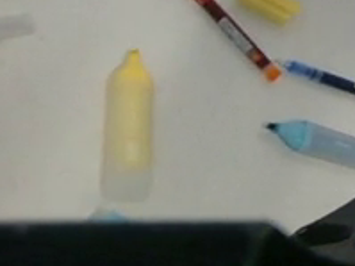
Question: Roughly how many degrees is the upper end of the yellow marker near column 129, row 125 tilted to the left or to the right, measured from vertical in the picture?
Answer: to the right by 1°

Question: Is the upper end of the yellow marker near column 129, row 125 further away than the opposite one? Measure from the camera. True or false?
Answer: true

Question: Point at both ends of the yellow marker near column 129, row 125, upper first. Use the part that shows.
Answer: column 131, row 50 and column 127, row 201

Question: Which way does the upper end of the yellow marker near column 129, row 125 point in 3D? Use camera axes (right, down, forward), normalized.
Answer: x=-0.04, y=-0.90, z=0.43

